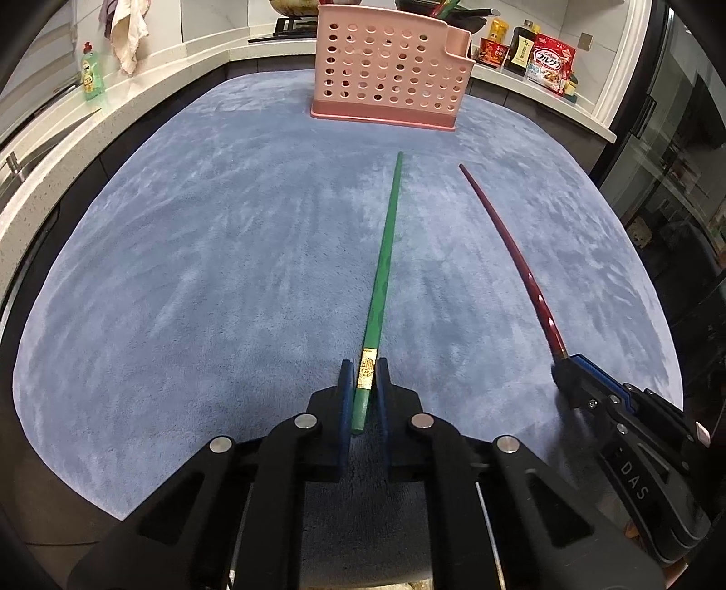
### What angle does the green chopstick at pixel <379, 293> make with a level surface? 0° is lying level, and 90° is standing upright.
1 degree

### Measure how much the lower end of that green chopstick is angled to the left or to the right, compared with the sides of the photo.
9 degrees left

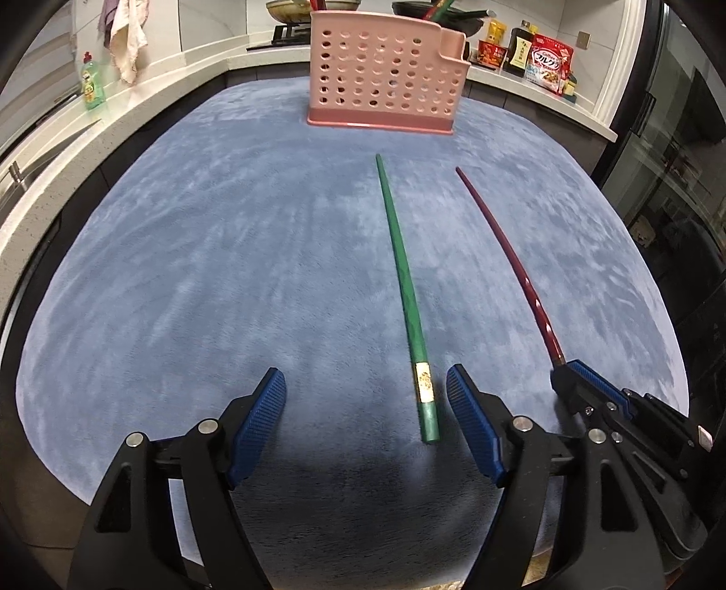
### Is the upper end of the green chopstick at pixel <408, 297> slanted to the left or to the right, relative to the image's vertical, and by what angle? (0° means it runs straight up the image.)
11 degrees left

